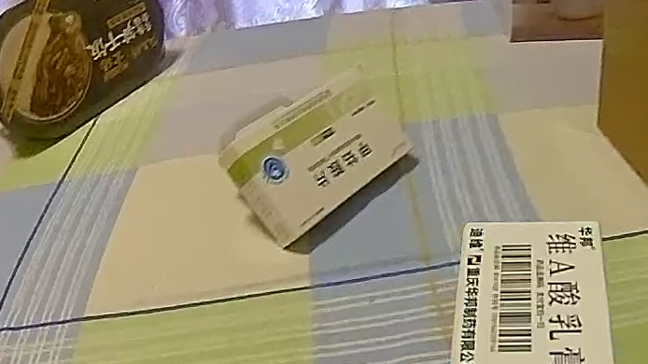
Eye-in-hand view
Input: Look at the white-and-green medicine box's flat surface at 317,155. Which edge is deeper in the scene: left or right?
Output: right
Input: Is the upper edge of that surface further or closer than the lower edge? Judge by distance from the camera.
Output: further
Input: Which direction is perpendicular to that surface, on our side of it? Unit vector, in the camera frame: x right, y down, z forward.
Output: x=0.44, y=-0.37, z=-0.82
